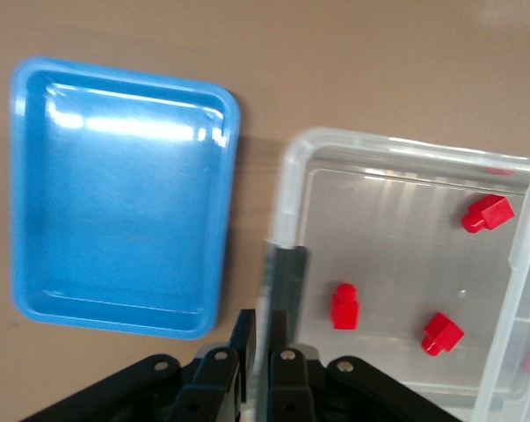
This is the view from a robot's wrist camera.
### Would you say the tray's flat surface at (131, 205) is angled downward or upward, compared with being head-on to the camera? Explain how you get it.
Normal (right, down, forward): x=-0.02, y=0.19, z=-0.98
Result: Down.

